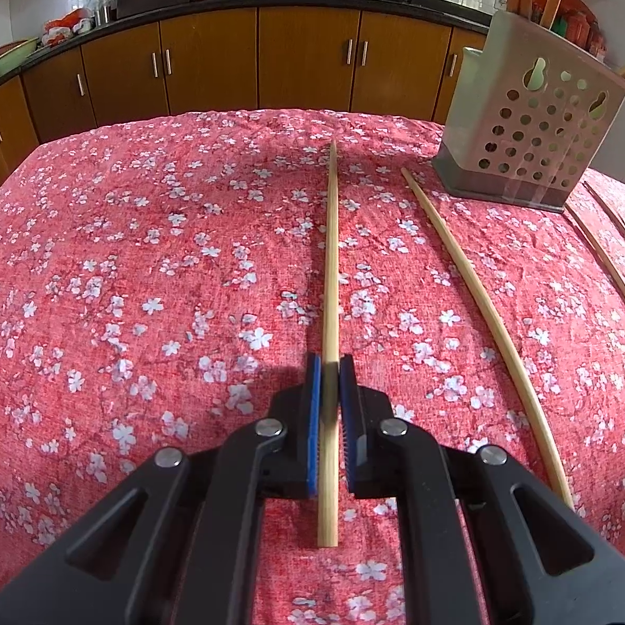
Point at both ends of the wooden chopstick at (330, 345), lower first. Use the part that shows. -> (327, 547) and (332, 140)
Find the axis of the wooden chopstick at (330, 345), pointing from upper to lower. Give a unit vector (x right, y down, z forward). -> x=-0.04, y=0.83, z=-0.56
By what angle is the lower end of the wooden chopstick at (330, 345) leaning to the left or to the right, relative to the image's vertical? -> to the left by 1°
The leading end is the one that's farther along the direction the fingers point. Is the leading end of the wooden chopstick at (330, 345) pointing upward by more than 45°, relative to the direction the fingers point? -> no
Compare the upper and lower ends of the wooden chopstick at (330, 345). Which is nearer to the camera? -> the lower end
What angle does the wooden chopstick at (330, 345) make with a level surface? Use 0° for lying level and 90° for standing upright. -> 0°
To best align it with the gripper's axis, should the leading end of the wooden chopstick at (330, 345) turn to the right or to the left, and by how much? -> turn it to the left by 1°
